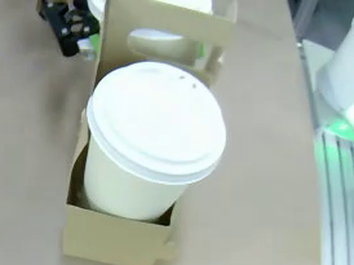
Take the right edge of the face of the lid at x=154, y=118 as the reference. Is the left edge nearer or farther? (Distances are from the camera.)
nearer

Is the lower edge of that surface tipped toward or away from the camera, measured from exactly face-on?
toward the camera

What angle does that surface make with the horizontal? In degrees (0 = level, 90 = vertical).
5°

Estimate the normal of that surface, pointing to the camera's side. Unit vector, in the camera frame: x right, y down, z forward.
(0.29, -0.56, -0.78)

